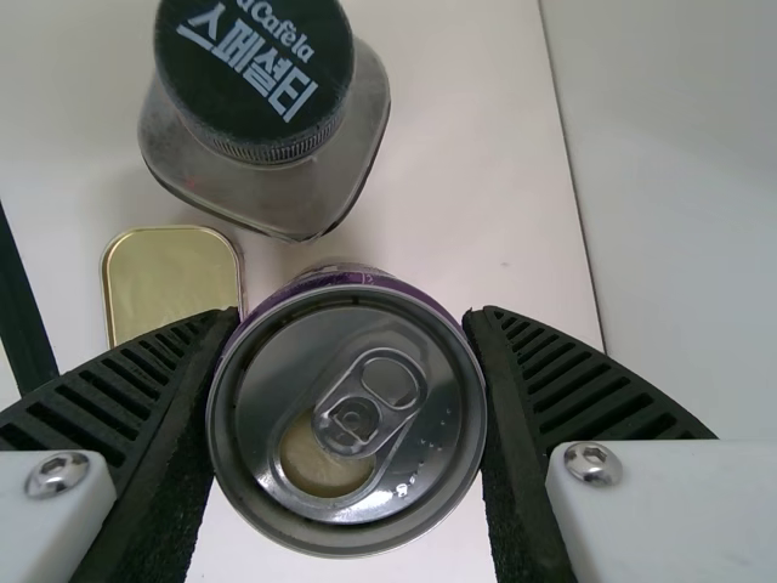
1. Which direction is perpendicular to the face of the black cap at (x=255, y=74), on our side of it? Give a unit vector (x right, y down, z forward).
(0.16, 0.13, -0.98)
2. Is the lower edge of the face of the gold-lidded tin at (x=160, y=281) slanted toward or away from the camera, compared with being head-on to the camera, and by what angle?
away from the camera by 6°
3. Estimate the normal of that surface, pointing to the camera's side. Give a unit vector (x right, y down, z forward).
(0.16, 0.12, -0.98)
